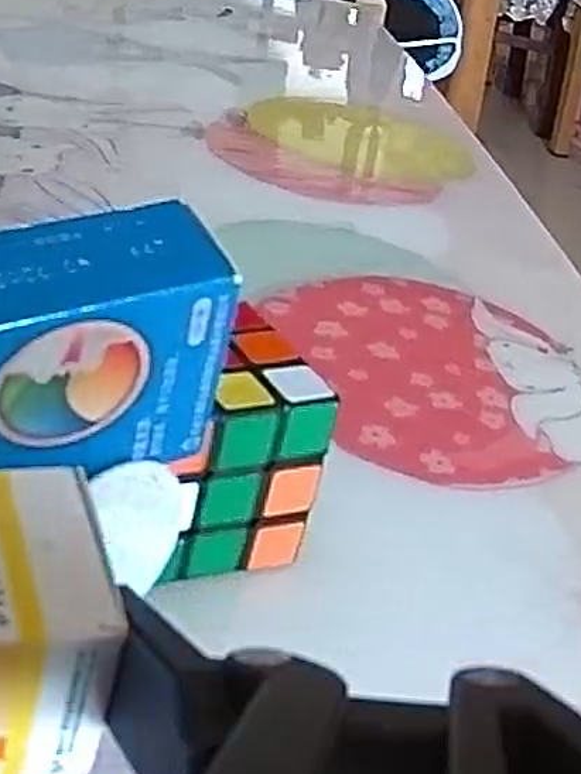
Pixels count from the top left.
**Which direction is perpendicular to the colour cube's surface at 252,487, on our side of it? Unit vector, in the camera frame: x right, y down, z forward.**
[0.42, 0.50, -0.75]

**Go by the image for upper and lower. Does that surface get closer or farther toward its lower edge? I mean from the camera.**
farther

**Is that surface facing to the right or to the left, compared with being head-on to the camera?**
right

